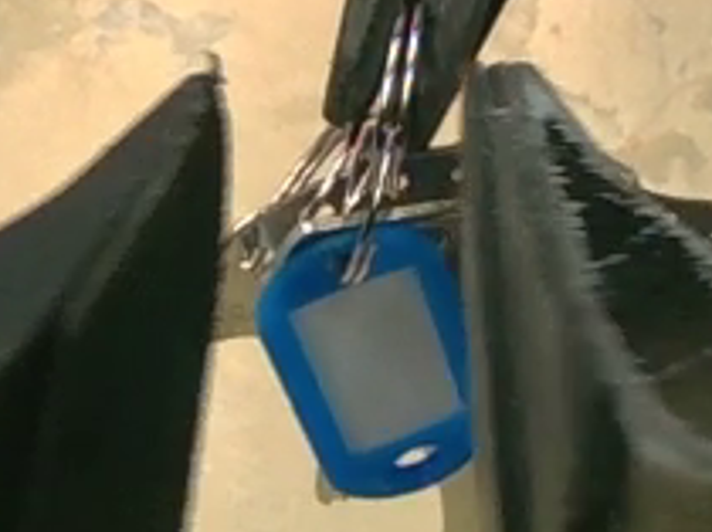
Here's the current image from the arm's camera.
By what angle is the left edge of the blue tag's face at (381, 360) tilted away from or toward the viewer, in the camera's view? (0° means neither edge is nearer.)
toward by 2°

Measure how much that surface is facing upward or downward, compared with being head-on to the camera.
down by 36°

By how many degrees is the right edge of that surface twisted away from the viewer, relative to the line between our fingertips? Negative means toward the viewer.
3

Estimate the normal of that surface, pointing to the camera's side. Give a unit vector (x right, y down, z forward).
(0.02, 0.54, -0.84)

